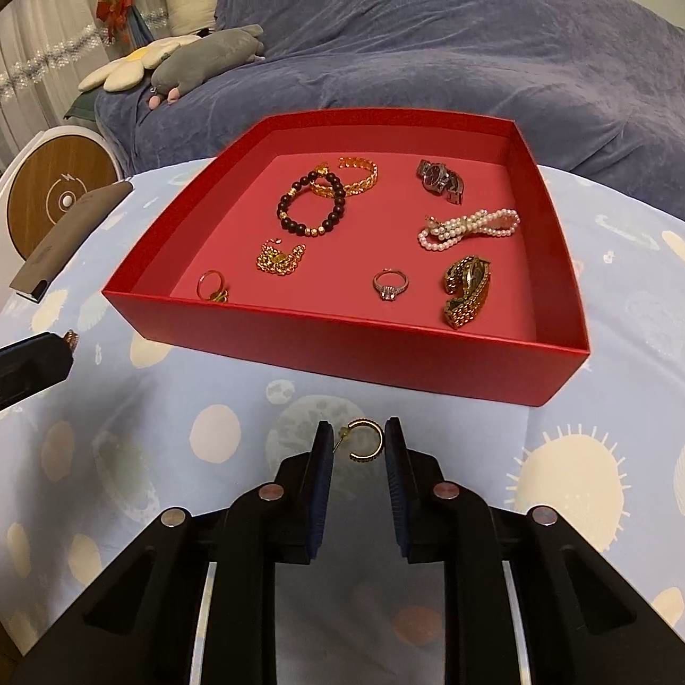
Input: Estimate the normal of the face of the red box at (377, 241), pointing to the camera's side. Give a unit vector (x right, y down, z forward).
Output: [-0.15, -0.53, -0.84]
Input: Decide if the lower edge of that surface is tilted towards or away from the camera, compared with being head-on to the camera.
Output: towards the camera
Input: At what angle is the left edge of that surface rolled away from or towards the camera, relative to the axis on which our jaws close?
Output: away from the camera by 7°
